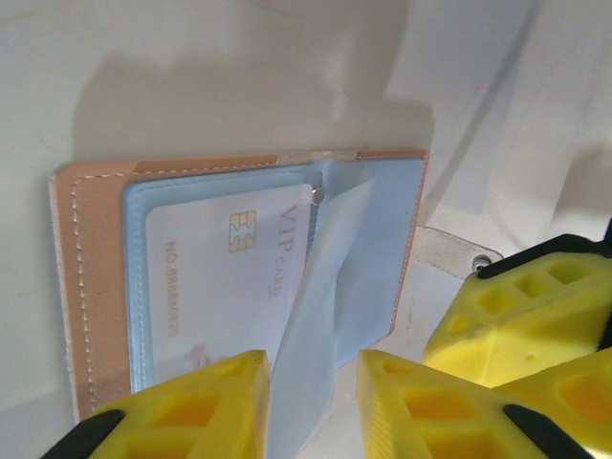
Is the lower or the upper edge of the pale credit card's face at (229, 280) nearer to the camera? upper
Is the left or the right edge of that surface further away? right
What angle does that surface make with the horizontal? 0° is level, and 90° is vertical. 1 degree
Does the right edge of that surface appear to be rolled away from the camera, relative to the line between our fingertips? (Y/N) Y
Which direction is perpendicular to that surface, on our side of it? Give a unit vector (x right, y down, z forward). [0.72, 0.28, -0.63]
